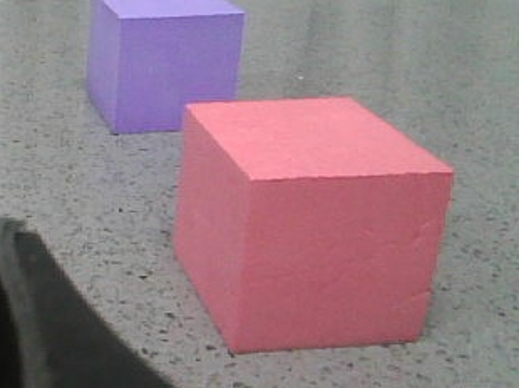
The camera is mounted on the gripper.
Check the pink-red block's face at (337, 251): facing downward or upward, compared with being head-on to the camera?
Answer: Down
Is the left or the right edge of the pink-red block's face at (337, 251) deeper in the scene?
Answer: Right
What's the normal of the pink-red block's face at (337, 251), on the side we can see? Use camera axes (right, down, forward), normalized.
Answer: x=0.34, y=0.45, z=-0.83
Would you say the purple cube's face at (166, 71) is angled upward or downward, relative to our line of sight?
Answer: Down
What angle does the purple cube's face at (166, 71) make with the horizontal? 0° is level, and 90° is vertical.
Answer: 90°
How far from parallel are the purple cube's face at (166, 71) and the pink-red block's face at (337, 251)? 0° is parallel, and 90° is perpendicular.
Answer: 3°
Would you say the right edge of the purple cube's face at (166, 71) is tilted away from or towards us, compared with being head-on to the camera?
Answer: Away
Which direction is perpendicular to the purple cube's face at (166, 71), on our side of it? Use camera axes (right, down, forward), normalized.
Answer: x=0.37, y=0.46, z=-0.80
